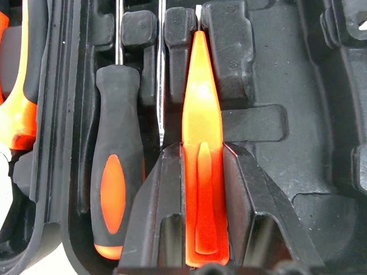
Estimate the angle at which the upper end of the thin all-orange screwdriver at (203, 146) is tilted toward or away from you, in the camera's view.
Away from me by 18°
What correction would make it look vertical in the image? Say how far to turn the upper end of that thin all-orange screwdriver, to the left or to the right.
Turn it to the right by 3°
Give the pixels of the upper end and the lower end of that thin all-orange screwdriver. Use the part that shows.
(197, 30) and (208, 266)
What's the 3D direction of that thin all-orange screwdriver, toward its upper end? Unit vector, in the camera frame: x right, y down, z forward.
x=-0.02, y=-0.96, z=0.28
